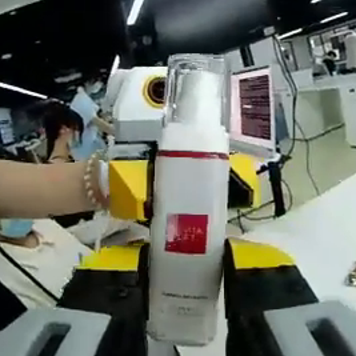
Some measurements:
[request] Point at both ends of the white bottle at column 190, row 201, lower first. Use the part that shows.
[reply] column 181, row 344 and column 198, row 55
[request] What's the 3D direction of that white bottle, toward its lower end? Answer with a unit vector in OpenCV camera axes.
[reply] [-0.06, 1.00, -0.04]
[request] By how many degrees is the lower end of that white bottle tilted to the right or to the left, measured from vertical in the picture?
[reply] 3 degrees left.
